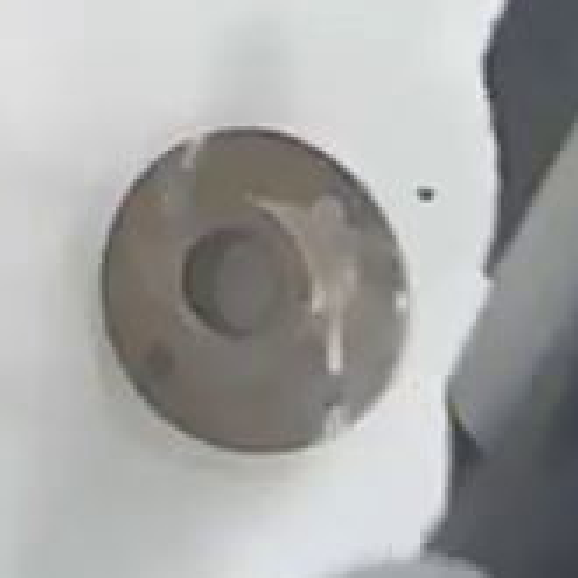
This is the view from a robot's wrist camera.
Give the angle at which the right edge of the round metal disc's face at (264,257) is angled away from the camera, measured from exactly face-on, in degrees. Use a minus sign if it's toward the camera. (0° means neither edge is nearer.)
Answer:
-14
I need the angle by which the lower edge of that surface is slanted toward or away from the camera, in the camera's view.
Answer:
Toward by 8°.
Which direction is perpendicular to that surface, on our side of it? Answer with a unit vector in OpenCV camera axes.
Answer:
(-0.22, -0.13, -0.97)
